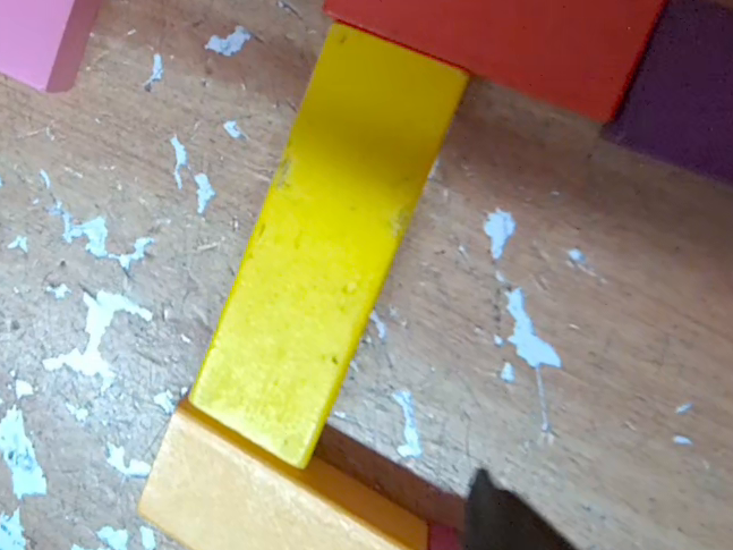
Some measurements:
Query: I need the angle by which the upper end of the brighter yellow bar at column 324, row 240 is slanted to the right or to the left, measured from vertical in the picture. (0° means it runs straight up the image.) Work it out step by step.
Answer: Ends: upper column 394, row 43; lower column 252, row 443
Result: Right by 20°.
